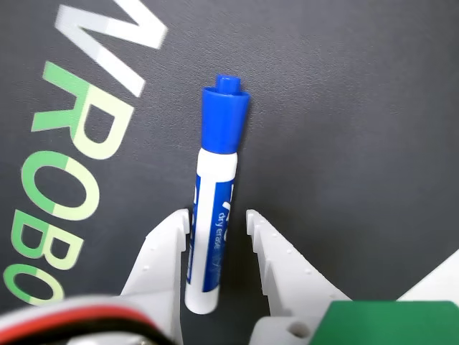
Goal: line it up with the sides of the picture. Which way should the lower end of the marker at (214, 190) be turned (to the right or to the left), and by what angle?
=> turn it 7 degrees right
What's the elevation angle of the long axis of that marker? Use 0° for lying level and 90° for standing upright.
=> 1 degree
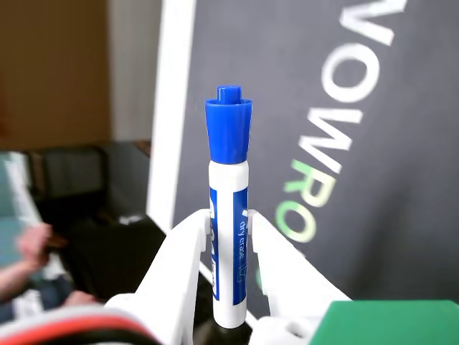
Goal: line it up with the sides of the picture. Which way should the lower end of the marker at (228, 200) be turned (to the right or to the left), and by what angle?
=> turn it 1 degree right
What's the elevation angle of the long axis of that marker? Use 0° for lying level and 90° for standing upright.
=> 6 degrees
